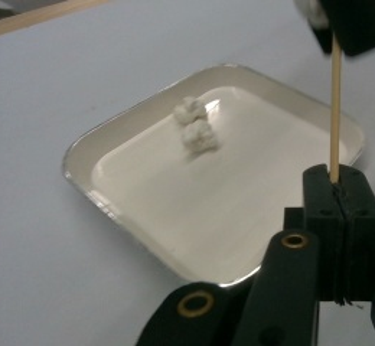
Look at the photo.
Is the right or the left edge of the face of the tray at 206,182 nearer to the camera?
The right edge.
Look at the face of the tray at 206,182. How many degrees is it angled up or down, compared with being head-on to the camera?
Up by 39 deg.
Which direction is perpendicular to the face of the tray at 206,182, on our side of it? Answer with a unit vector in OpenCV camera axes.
x=-0.22, y=-0.64, z=-0.74
